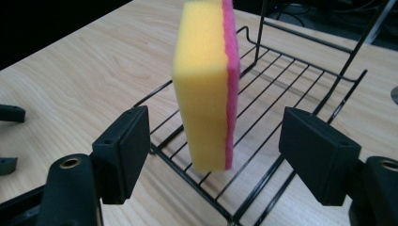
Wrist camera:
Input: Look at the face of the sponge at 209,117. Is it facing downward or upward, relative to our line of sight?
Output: Downward
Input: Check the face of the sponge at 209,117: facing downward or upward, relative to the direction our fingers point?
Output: Downward
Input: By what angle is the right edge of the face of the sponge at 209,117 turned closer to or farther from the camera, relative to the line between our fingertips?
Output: 3° closer to the camera
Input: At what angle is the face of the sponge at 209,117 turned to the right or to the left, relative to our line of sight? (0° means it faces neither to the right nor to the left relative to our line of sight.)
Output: 1° to the left
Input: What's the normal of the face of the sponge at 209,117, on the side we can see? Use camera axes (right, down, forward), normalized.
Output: [-0.05, 0.78, -0.62]
